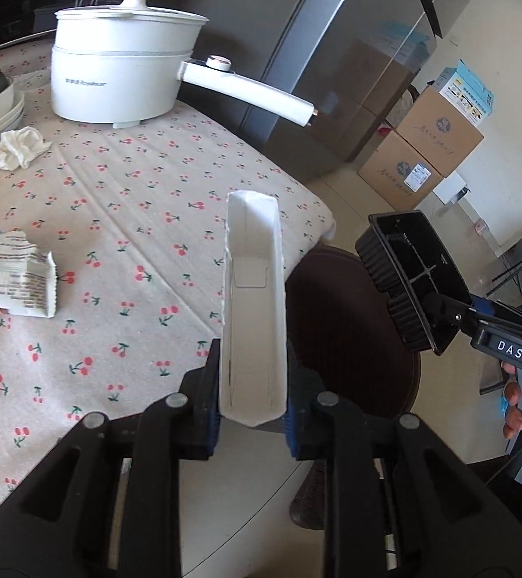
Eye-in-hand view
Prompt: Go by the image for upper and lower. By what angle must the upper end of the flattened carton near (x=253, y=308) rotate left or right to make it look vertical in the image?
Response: Turn it 1° right.

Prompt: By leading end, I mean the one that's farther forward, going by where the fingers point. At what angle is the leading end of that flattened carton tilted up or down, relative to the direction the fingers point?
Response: 54° up.

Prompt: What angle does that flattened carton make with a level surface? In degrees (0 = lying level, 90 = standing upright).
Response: 12°.

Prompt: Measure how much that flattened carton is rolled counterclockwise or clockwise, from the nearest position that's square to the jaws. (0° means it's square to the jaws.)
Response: 1° counterclockwise.

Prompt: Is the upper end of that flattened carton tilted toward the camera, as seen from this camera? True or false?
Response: False.

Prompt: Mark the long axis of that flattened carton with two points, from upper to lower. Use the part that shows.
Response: (x=251, y=190) and (x=255, y=427)

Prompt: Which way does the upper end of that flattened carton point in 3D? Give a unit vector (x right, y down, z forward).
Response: [-0.03, -0.95, 0.32]

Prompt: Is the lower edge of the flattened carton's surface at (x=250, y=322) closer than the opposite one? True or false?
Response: True.

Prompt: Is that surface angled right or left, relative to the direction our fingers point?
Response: Right.

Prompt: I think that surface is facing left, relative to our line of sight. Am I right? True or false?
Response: False.

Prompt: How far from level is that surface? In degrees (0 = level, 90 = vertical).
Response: 17°.

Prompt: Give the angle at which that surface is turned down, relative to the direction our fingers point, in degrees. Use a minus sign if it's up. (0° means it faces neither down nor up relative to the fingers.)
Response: -36

